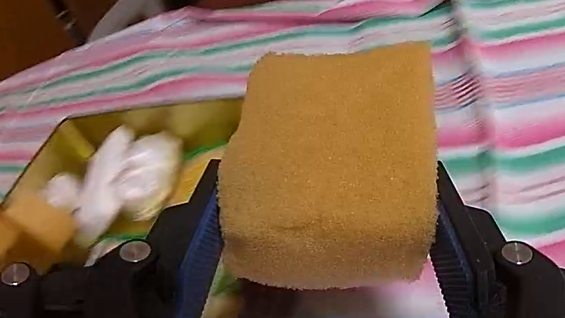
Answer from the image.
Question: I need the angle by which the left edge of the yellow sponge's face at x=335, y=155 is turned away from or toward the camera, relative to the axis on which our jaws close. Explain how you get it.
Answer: Normal (right, down, forward): x=-0.18, y=-0.51, z=-0.84
Line between the fingertips: x=1.00, y=0.01, z=-0.09
Result: 6° away from the camera

